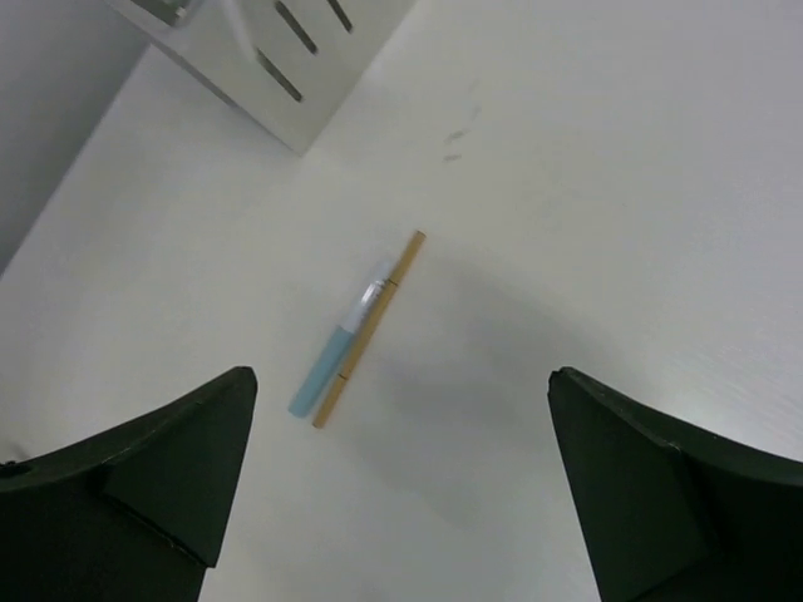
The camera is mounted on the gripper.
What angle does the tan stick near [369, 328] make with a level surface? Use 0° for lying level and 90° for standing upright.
1°.
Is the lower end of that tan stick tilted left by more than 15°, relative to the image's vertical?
Yes.
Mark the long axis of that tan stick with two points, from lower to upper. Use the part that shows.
[316, 427] and [420, 231]
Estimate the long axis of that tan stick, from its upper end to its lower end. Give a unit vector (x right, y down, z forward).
(-0.47, 0.88, -0.02)
